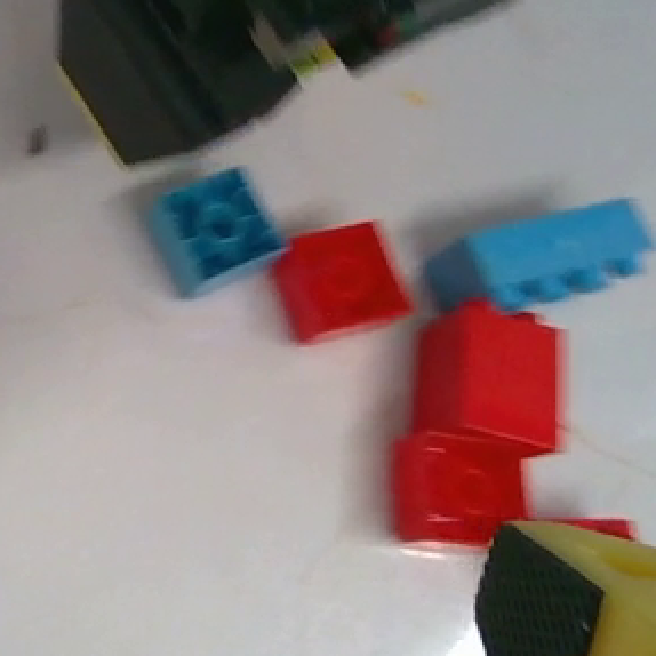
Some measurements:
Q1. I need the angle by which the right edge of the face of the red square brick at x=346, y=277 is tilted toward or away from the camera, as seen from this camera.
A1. Away by 24 degrees

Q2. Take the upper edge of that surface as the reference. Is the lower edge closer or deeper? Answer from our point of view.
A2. Closer

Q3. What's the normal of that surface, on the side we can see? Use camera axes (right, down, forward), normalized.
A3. x=0.37, y=-0.19, z=-0.91

